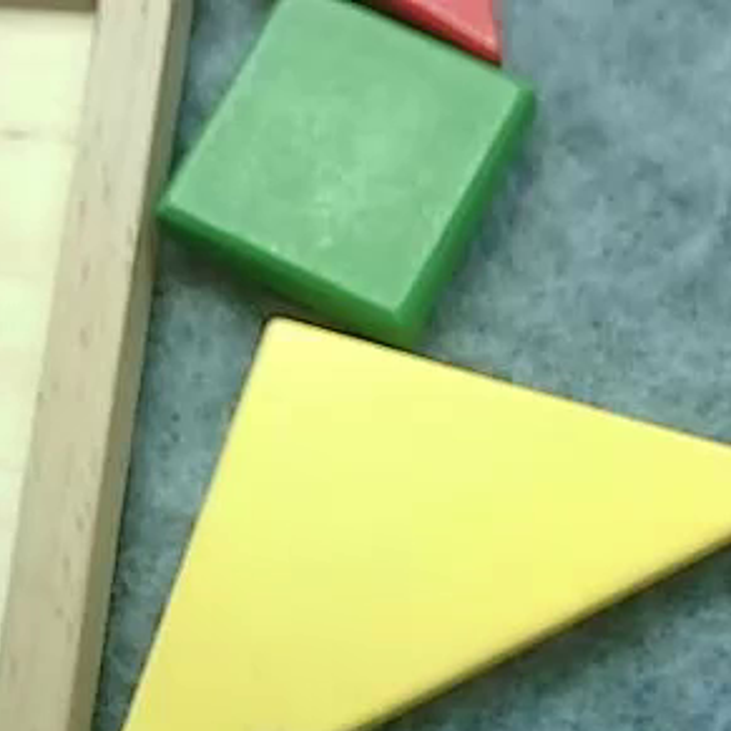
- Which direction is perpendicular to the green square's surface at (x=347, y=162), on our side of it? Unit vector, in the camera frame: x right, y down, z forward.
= [-0.12, -0.35, -0.93]
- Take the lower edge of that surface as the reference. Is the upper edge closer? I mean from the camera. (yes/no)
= No.
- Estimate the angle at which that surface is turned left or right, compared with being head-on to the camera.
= 9° left.
